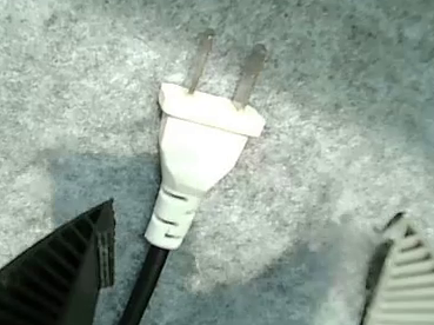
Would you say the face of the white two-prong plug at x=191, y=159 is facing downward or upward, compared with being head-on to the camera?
Down
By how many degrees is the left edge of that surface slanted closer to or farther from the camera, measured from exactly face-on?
Closer by 8 degrees
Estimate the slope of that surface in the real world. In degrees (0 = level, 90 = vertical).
6 degrees
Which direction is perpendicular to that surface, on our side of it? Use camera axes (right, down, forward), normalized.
[0.18, 0.28, -0.94]
